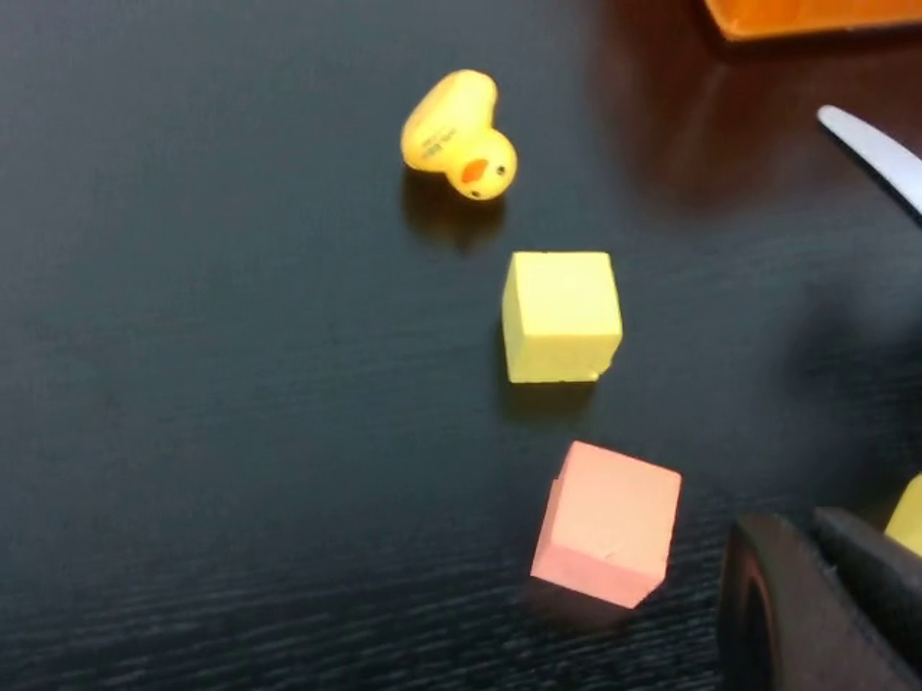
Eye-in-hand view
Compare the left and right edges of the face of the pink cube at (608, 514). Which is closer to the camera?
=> left
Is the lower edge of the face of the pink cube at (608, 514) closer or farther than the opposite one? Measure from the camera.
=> closer
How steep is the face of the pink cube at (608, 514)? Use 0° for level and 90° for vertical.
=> 0 degrees
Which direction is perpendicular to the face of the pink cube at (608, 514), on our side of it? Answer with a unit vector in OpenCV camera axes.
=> x=0.09, y=-0.52, z=-0.85
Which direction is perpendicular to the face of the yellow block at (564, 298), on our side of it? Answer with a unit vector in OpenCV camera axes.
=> x=0.08, y=-0.52, z=-0.85
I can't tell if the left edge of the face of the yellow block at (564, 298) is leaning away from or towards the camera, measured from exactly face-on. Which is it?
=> towards
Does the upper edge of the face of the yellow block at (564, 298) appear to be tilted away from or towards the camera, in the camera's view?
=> away
